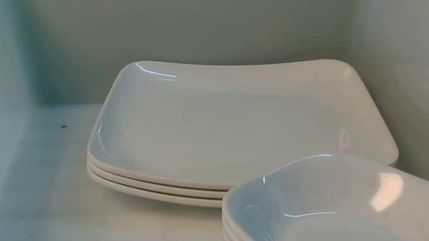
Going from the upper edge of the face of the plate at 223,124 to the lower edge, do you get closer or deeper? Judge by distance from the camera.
closer

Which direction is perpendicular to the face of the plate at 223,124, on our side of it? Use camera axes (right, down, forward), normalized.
x=0.05, y=-0.88, z=-0.47

